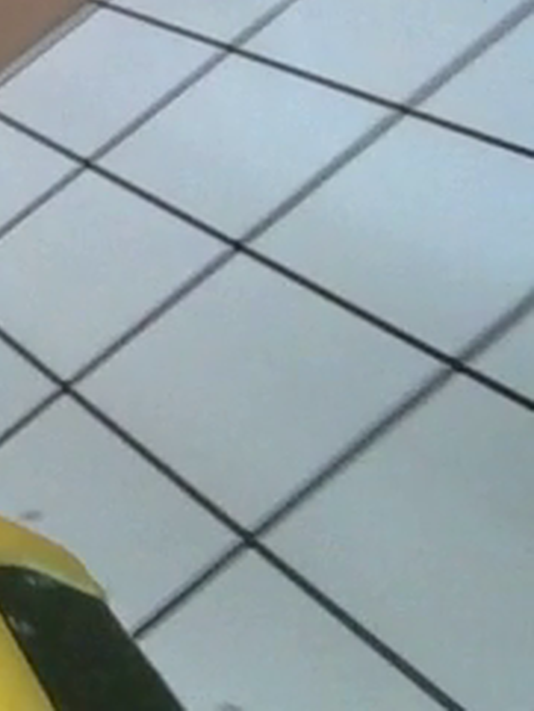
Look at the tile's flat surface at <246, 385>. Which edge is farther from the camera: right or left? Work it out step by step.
Normal (right, down, forward): [-0.23, -0.62, -0.75]
Result: the left edge

